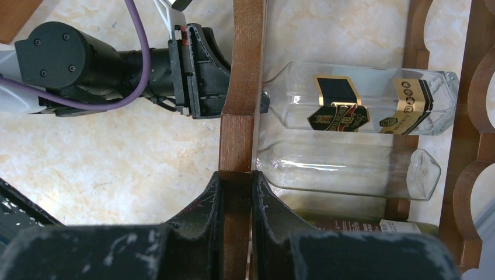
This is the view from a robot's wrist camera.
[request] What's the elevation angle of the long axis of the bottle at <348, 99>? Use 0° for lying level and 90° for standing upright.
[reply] 2°.
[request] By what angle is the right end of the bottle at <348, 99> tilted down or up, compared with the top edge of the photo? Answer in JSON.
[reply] {"direction": "down", "degrees": 2}
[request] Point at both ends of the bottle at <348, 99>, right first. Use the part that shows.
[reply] <456, 104> and <262, 96>
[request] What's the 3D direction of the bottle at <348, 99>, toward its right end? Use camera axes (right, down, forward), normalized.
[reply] x=1.00, y=0.05, z=-0.08
